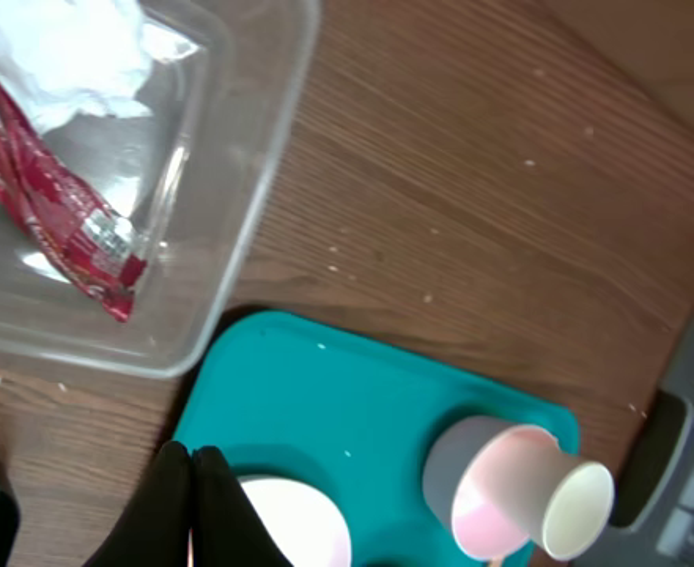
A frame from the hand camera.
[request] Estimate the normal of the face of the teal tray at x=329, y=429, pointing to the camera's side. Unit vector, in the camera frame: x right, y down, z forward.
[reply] [0.58, 0.21, -0.79]
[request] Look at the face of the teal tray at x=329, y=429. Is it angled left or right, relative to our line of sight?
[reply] right
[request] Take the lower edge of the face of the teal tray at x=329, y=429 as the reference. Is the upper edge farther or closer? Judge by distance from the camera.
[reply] closer
